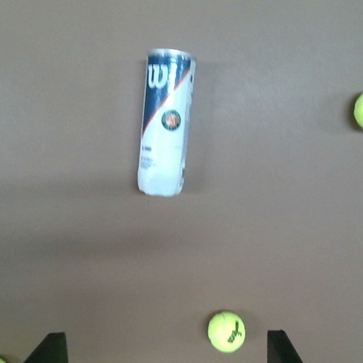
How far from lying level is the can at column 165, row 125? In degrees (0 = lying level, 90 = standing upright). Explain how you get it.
Ends: upper column 173, row 49; lower column 158, row 195
Axis, lower to upper (right, down, forward): (0.11, -0.98, -0.16)
Up: (-0.03, 0.16, -0.99)
Result: 0°
